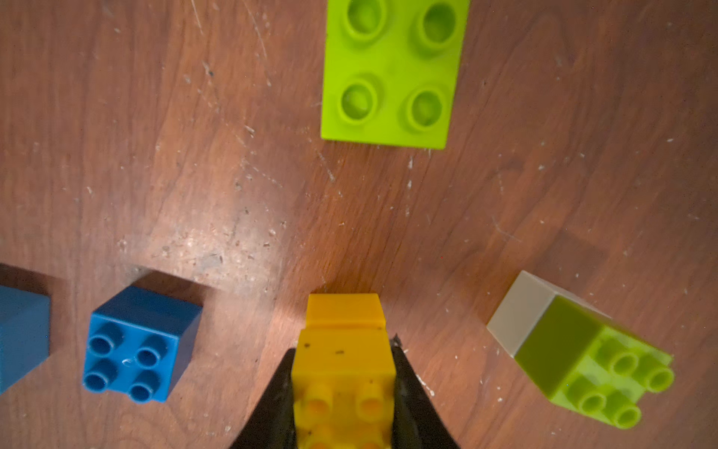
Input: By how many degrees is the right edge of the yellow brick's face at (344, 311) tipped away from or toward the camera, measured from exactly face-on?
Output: away from the camera by 1 deg
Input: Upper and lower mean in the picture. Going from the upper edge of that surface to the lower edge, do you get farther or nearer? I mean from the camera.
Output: nearer
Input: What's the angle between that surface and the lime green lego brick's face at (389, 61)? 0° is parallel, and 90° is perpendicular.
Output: 82 deg
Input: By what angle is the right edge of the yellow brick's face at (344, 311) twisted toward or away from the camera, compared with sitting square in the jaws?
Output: away from the camera by 1 deg
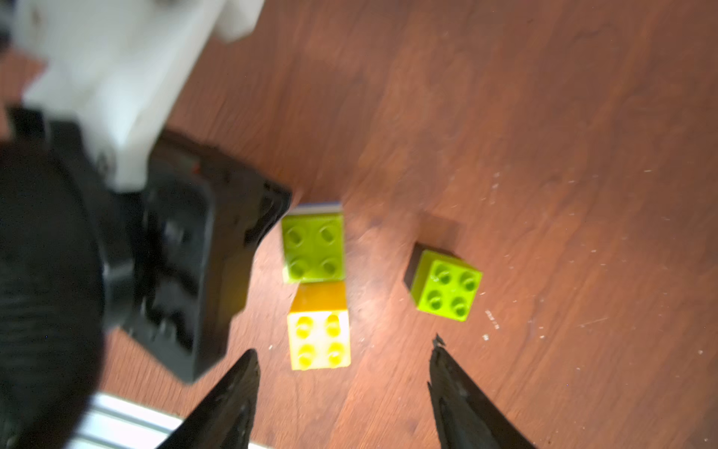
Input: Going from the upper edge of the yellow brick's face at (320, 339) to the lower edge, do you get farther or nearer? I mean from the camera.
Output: farther
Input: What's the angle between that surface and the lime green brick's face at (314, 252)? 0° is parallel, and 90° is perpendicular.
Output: 1 deg
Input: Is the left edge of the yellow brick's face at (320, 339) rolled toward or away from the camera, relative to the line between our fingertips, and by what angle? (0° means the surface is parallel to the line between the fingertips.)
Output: toward the camera by 3 deg
